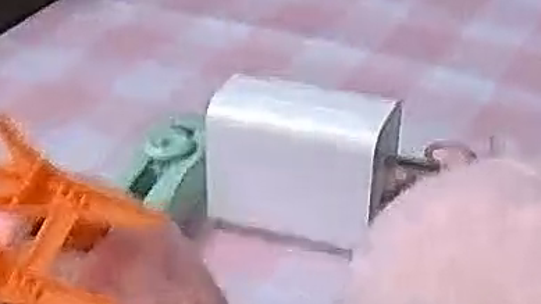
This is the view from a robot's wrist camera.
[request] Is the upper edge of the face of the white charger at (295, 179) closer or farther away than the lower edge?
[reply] Closer
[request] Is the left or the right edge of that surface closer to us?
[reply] Right
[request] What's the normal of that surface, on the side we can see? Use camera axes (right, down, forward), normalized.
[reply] x=-0.39, y=0.43, z=-0.81
